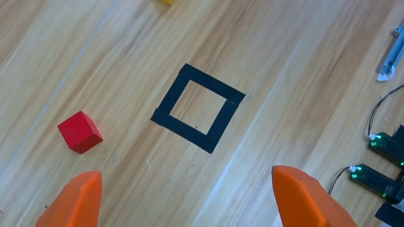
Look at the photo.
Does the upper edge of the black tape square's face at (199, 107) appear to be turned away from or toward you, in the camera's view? away
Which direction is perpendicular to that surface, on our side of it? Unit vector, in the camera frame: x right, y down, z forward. x=0.02, y=-0.32, z=-0.95
